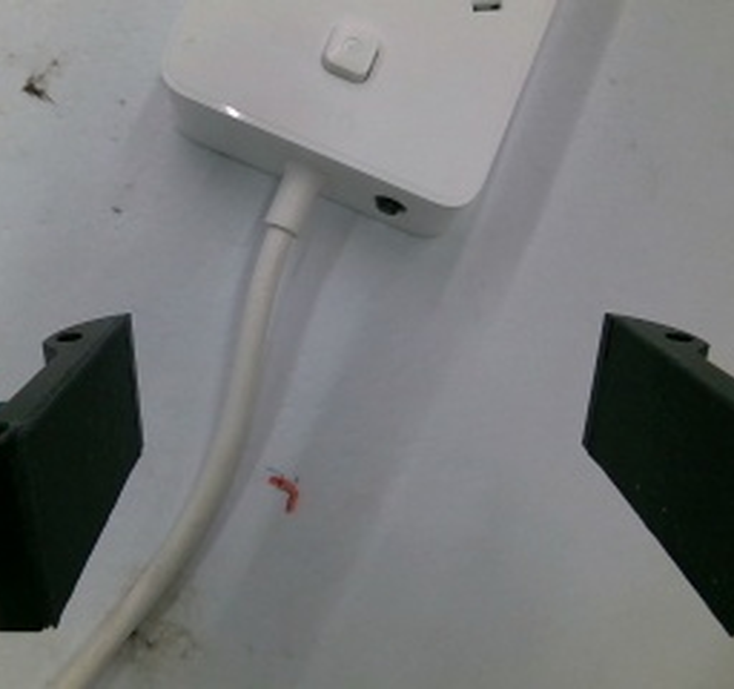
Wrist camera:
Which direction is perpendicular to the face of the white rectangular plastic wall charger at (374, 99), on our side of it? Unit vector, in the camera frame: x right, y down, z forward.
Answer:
(0.15, -0.08, -0.98)
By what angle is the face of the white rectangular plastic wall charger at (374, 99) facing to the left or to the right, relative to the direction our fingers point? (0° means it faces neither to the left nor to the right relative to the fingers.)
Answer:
to the right by 4°
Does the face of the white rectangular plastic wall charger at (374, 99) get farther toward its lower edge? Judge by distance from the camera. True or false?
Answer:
false
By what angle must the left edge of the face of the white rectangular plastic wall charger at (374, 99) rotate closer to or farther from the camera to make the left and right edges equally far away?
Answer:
turn it farther from the camera by 10°
